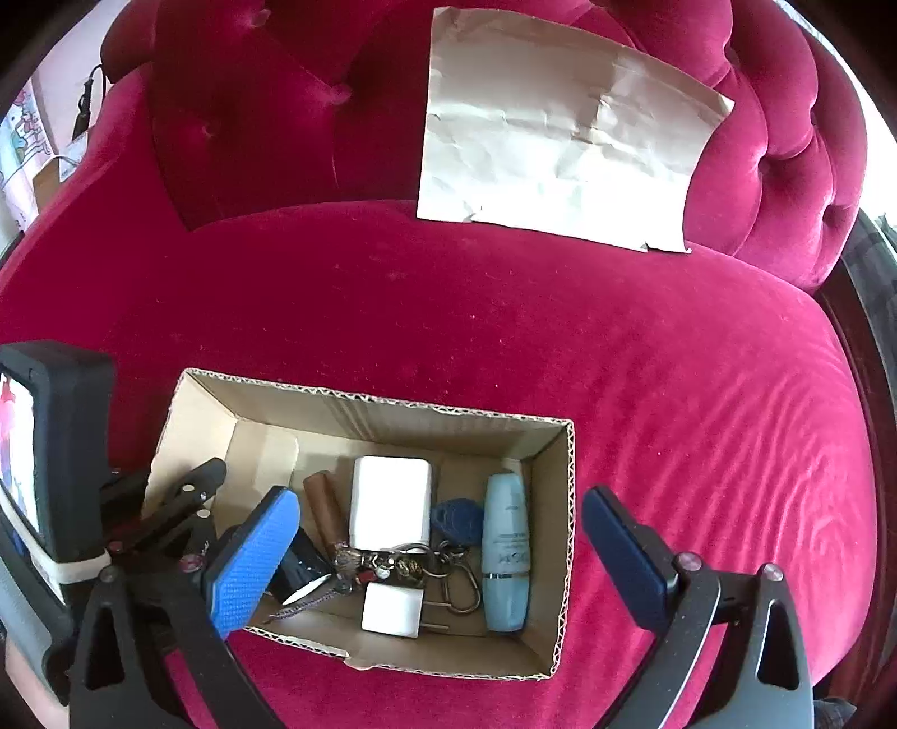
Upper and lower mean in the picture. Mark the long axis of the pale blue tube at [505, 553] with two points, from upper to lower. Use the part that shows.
[502, 473] and [506, 632]
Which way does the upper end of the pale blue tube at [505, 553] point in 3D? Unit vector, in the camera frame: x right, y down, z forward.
x=-0.01, y=-0.84, z=0.54
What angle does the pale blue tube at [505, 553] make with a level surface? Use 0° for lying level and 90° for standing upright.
3°
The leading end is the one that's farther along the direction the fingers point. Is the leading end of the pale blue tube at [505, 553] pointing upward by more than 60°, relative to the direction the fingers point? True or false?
false
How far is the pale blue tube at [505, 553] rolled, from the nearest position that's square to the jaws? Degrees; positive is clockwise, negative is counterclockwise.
0
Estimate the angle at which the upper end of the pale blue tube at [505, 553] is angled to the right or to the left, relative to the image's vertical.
2° left
